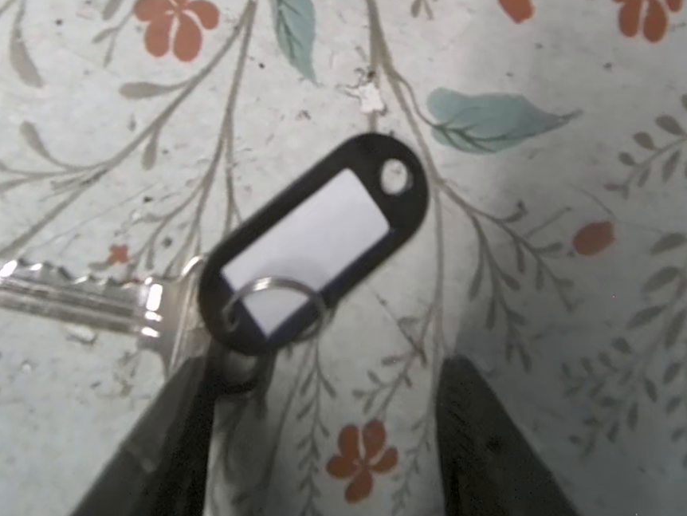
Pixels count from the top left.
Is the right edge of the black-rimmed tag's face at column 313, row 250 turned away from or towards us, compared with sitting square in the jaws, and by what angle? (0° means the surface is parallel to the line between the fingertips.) 9 deg away
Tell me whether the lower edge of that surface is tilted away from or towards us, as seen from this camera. away
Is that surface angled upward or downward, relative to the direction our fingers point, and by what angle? 28 deg up
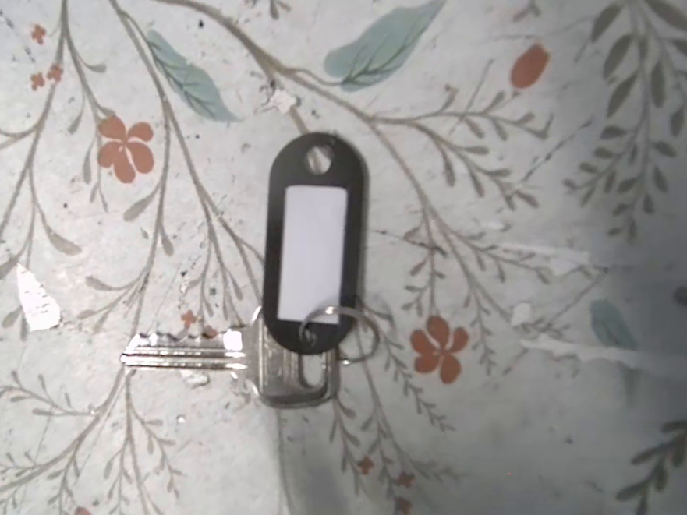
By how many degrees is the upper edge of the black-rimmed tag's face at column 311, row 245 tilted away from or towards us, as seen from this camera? 1 deg towards
